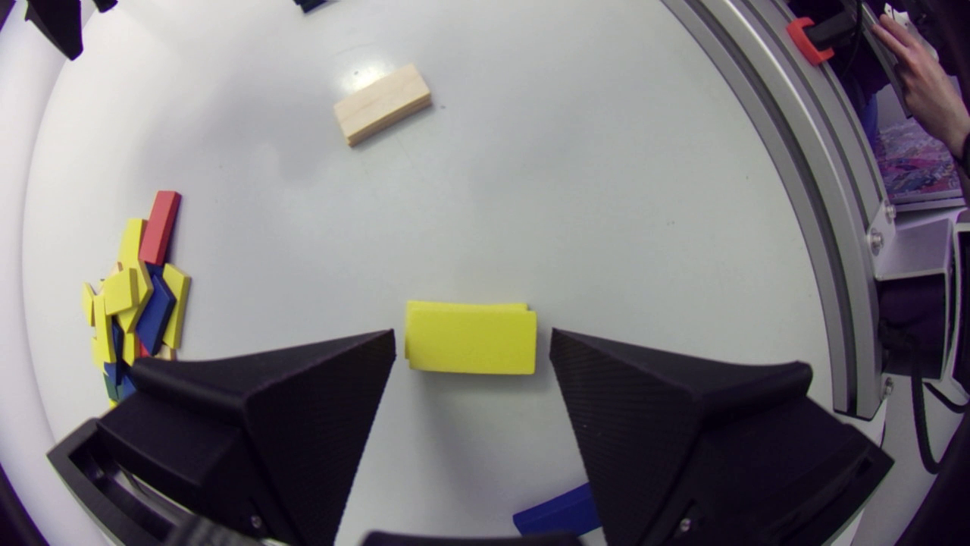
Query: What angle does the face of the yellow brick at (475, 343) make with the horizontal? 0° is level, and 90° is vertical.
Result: 1°
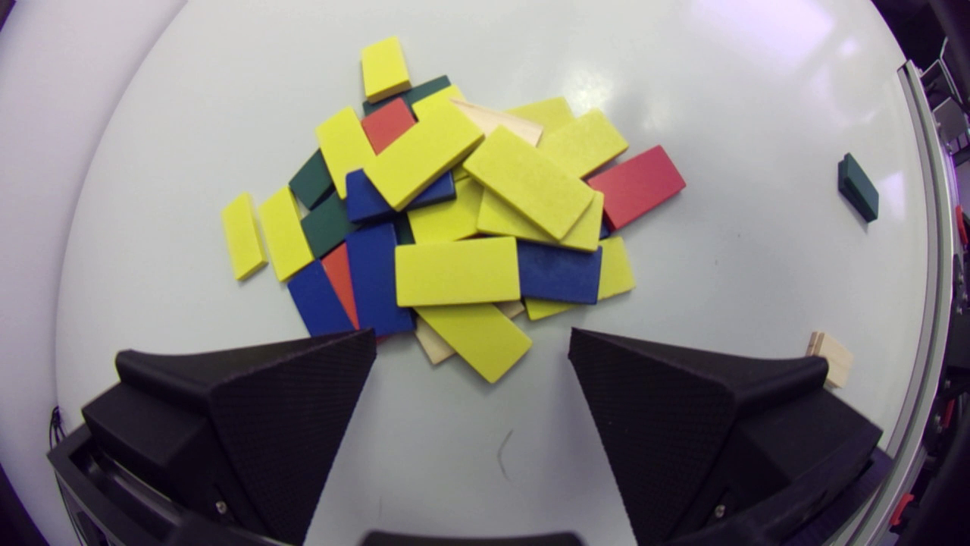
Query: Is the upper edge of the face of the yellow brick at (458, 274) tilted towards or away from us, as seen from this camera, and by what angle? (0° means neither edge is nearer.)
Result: away by 6°
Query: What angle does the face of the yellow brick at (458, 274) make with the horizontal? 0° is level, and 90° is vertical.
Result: 0°
